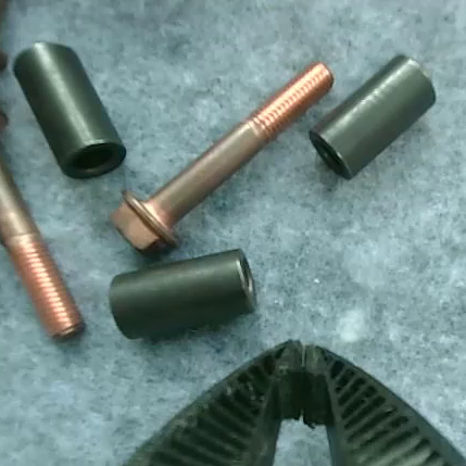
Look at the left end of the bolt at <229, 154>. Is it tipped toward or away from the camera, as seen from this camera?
toward the camera
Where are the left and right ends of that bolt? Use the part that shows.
<127, 240> and <329, 69>
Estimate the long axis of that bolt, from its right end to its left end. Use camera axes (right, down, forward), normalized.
x=-0.74, y=0.67, z=-0.07
